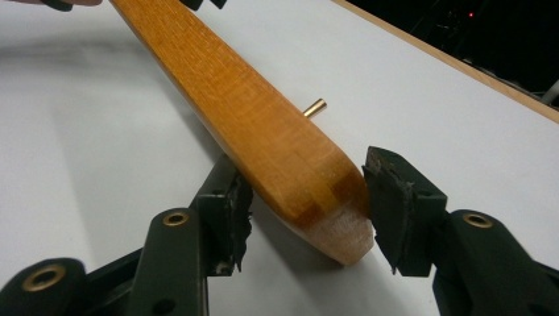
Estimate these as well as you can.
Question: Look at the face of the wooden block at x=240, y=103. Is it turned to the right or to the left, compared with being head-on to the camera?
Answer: Left

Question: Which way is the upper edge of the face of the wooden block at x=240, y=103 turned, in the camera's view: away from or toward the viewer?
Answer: Away

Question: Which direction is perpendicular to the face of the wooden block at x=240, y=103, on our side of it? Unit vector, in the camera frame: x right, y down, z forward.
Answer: x=-0.13, y=-0.50, z=-0.85

